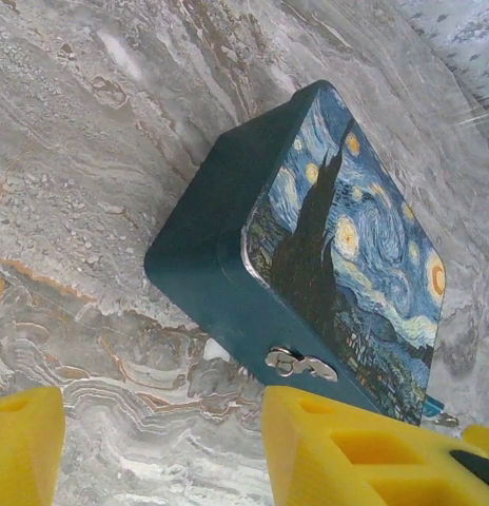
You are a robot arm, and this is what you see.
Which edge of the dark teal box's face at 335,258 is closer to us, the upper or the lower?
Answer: the lower edge
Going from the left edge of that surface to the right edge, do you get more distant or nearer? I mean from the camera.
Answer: more distant
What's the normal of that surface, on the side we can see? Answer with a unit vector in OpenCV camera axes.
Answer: [0.74, -0.12, -0.67]
